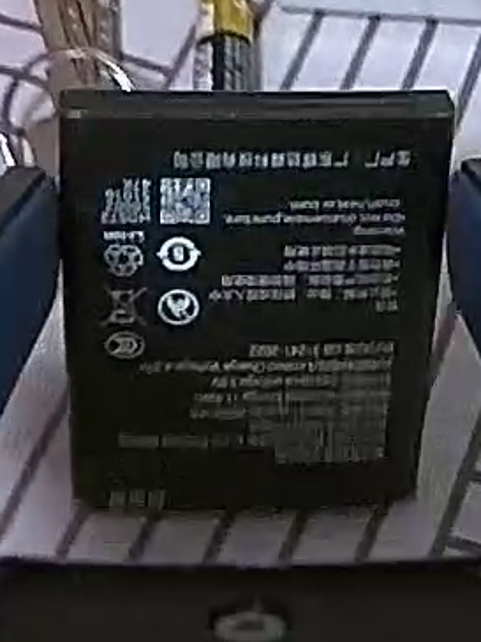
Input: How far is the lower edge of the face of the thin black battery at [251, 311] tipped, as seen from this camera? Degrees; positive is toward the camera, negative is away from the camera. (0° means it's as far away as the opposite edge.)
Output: -30
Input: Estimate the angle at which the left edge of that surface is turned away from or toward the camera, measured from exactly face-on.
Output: 0°
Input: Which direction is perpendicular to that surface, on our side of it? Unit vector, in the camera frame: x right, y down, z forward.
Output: x=0.00, y=0.51, z=-0.86
